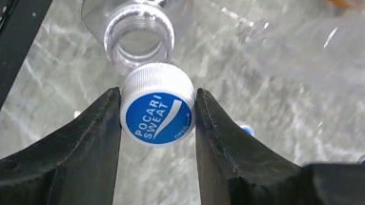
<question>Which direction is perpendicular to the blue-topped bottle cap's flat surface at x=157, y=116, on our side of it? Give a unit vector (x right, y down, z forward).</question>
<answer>(0.05, 0.63, -0.78)</answer>
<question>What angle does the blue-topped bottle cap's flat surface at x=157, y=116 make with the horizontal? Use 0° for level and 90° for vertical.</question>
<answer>27°</answer>
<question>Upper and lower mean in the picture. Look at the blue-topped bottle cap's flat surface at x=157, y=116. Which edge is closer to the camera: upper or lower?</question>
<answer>the upper edge</answer>
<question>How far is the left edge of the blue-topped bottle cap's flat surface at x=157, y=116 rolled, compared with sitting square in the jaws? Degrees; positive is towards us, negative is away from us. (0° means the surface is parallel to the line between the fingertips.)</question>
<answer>2</answer>
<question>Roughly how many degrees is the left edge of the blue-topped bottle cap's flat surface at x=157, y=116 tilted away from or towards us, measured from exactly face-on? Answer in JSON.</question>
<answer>{"direction": "none", "degrees": 0}</answer>
